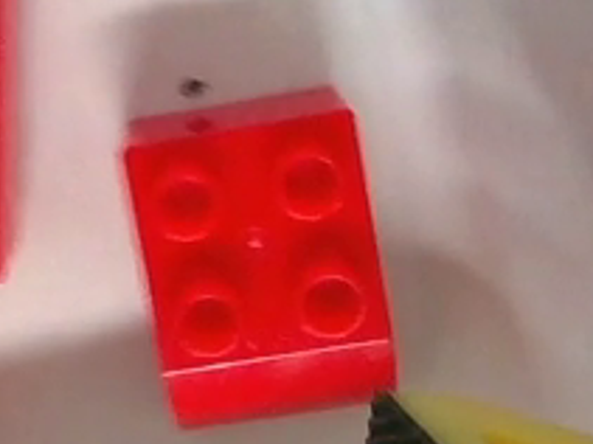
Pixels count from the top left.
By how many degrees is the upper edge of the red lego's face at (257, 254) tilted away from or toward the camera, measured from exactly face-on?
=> Toward the camera by 17°
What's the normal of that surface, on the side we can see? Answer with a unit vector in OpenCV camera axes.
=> [0.04, 0.26, -0.96]
